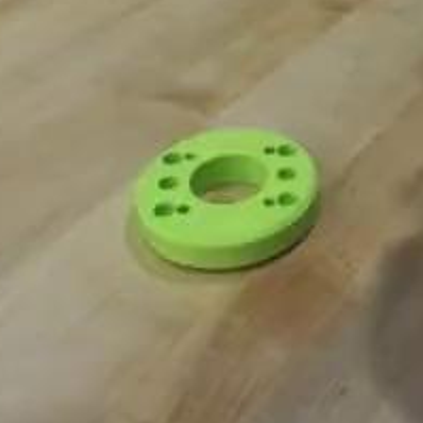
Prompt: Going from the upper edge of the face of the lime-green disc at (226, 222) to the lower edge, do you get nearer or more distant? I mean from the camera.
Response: Nearer

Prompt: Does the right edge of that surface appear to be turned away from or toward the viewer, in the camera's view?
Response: Toward

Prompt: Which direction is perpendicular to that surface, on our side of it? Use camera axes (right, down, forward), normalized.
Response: (-0.12, -0.72, -0.68)

